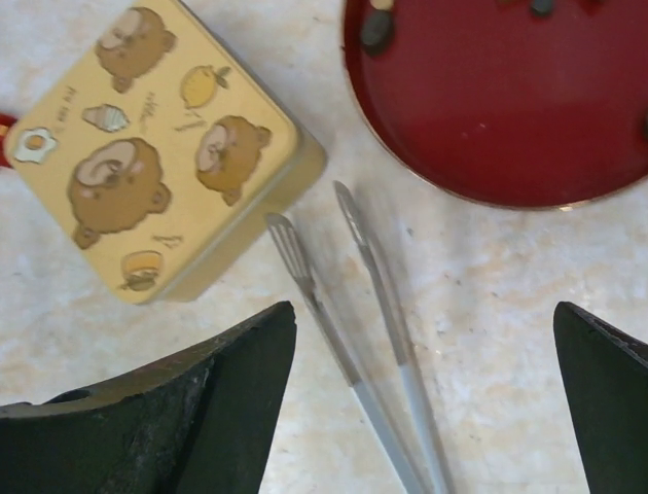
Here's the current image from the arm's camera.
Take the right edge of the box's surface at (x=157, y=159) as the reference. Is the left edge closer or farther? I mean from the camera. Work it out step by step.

Normal (right, down, forward): x=-0.37, y=-0.09, z=-0.92
Result: farther

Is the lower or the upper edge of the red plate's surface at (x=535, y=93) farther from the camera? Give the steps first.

Normal (right, down, forward): x=-0.37, y=-0.10, z=-0.92
Result: the upper edge

